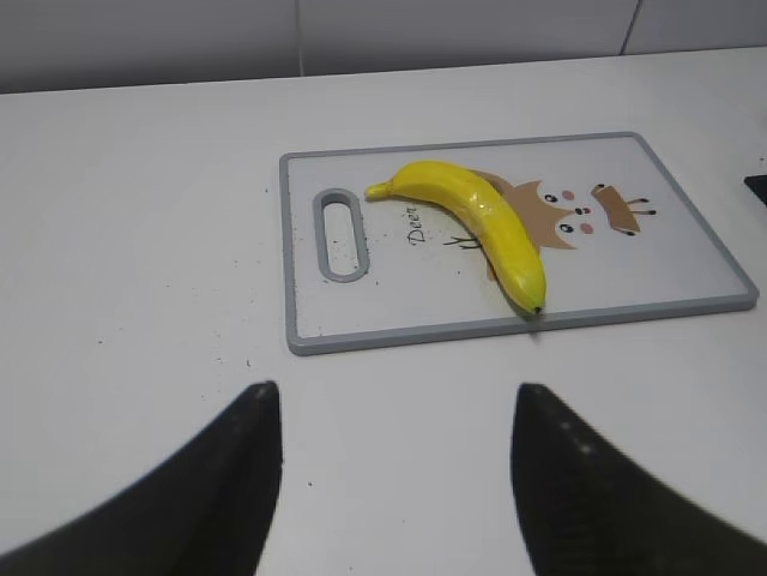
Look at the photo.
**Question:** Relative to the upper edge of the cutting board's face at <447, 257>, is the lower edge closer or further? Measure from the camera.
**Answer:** Closer

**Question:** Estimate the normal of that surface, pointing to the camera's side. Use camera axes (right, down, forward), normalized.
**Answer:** [0.04, -0.65, -0.76]

